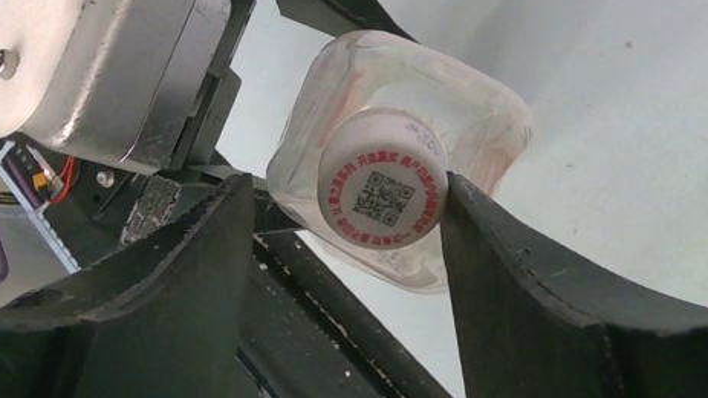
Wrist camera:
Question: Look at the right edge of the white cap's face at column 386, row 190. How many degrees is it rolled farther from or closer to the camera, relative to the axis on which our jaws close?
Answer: closer to the camera by 2°

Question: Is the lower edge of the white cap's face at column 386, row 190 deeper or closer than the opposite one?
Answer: deeper

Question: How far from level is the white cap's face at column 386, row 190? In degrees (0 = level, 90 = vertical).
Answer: 28°

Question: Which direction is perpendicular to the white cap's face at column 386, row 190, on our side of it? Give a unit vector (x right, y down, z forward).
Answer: x=-0.03, y=0.36, z=-0.93

